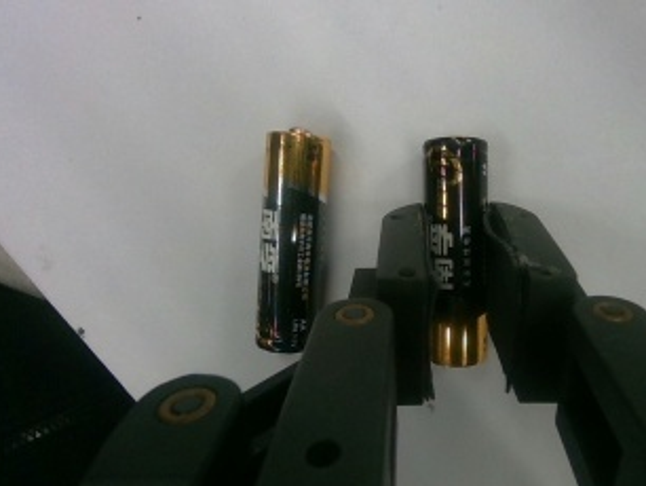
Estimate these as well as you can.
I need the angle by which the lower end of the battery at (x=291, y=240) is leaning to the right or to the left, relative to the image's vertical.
To the left by 5°.
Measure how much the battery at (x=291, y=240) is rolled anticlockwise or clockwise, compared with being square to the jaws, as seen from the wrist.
Clockwise by 6°.
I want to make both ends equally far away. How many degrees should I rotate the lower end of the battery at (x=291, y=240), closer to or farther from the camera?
Turn it closer to the camera by 4°.
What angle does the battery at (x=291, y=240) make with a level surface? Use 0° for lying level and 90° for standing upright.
2°.
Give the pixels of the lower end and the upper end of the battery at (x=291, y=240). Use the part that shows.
(x=282, y=352) and (x=301, y=129)
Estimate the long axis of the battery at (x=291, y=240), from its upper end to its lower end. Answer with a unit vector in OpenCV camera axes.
[-0.09, 0.99, 0.07]
